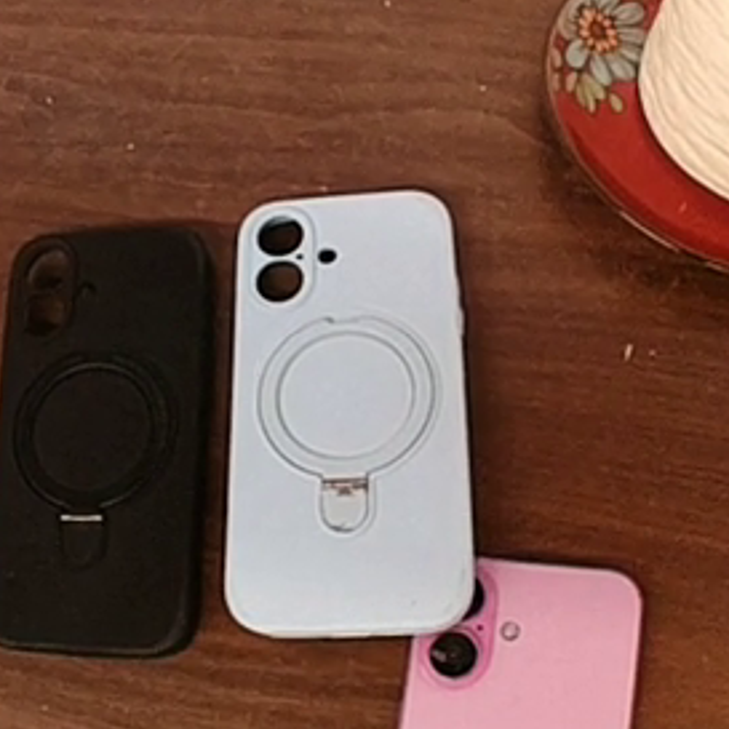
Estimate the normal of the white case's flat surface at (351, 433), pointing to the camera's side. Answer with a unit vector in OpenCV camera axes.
x=-0.12, y=-0.41, z=-0.90
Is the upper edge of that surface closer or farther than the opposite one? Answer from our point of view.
Farther
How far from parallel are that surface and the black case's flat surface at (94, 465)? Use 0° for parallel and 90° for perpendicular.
5 deg
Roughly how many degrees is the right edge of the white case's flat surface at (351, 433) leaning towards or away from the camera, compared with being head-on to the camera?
Towards the camera by 8 deg
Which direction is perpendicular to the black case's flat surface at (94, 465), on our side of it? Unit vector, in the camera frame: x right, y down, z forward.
x=-0.06, y=-0.34, z=-0.94
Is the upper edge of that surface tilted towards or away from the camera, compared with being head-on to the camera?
Away from the camera
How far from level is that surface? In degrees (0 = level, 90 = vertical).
1 deg
